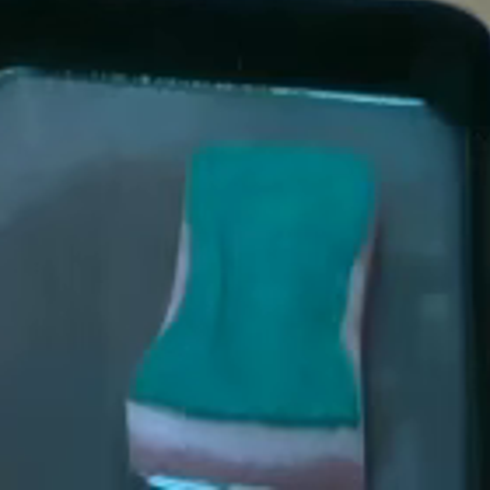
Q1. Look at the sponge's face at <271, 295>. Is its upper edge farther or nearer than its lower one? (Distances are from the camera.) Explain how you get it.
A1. Normal (right, down, forward): [0.00, -0.70, -0.71]
Result: farther

